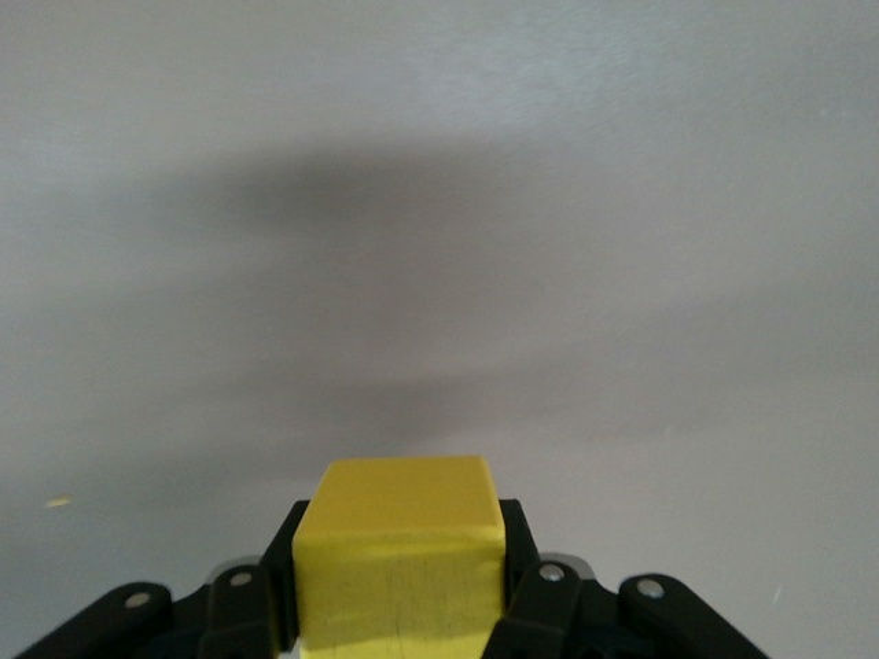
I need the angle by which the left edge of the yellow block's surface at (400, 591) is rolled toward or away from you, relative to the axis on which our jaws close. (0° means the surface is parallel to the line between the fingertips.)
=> Toward me by 1 degree.
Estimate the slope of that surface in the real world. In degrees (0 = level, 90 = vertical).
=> 16 degrees.
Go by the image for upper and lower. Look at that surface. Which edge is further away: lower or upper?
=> The lower edge.
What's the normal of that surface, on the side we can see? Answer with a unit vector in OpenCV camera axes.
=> x=0.02, y=0.09, z=-1.00
